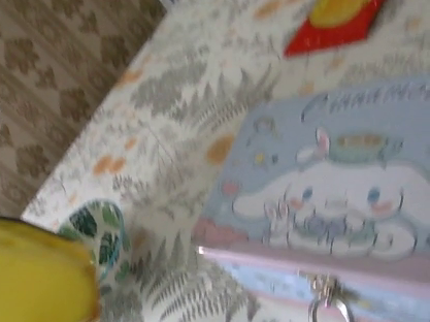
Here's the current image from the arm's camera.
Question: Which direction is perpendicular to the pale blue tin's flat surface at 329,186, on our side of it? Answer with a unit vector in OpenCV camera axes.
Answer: (-0.53, -0.59, -0.61)

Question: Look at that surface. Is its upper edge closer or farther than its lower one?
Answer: Farther.

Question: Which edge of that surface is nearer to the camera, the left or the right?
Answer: Right.

